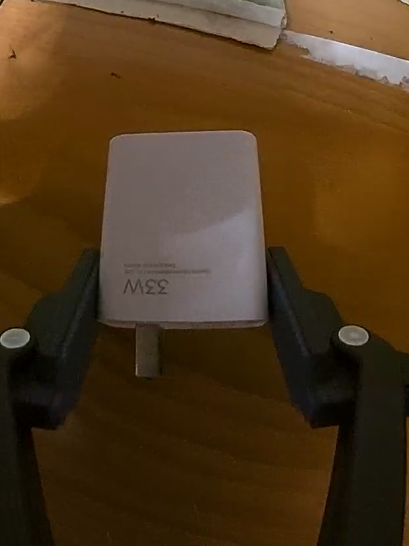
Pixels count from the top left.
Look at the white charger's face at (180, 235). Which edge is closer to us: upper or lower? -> lower
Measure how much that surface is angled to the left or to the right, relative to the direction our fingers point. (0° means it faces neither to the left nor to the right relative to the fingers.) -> left by 6°
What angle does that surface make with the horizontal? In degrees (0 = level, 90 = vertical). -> 1°
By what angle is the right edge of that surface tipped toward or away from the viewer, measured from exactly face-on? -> toward by 5°
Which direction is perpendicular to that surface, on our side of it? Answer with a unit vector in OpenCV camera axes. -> [-0.03, -0.18, -0.98]
